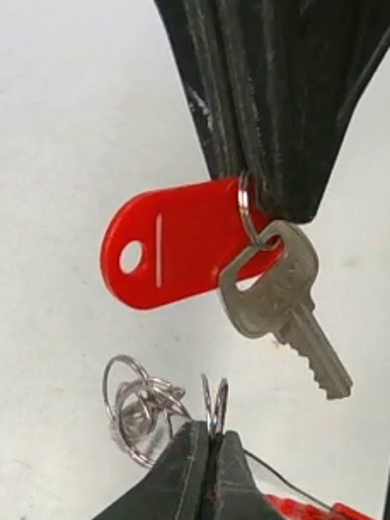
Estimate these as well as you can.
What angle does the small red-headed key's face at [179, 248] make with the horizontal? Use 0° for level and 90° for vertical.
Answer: 65°.
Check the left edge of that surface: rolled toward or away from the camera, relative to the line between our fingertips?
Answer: Toward.
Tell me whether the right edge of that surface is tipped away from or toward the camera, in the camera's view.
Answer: Away.
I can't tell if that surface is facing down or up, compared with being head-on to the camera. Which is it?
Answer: Down.
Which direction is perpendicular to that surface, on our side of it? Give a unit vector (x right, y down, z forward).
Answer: [0.63, 0.19, -0.75]
